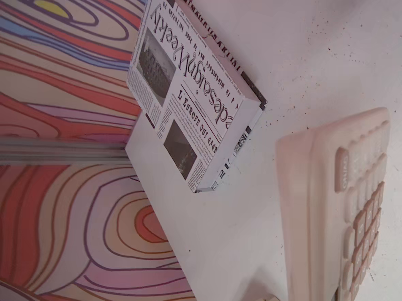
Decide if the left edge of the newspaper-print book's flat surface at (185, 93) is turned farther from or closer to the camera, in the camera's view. Farther from the camera
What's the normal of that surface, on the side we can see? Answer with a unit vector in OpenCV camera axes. [-0.83, 0.01, -0.55]
